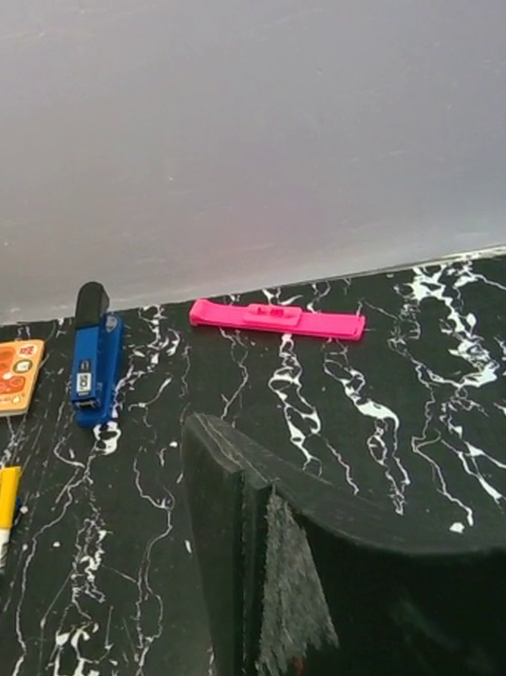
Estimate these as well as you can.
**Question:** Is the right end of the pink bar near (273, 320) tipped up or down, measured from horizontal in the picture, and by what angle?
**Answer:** down by 6 degrees

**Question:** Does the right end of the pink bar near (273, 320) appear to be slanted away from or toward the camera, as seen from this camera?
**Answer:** toward the camera

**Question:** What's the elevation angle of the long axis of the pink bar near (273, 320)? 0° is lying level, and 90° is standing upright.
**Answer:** 2 degrees

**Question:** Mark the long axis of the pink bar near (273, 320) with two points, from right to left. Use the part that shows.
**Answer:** (365, 329) and (189, 311)

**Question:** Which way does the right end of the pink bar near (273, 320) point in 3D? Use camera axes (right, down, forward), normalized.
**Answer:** (0.96, 0.12, -0.26)

